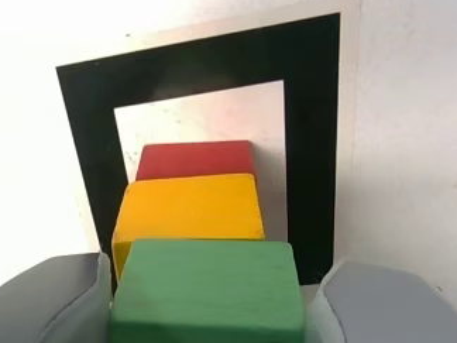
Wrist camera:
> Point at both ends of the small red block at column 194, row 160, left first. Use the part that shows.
column 135, row 163 and column 254, row 156
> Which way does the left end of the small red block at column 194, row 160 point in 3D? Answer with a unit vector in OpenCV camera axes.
x=-1.00, y=0.03, z=-0.09
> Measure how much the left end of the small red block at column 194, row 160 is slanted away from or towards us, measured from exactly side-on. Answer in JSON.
{"direction": "towards", "degrees": 2}
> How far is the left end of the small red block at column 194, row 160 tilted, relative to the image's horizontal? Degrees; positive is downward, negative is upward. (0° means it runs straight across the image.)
3
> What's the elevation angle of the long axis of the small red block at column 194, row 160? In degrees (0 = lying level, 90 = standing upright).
3°.
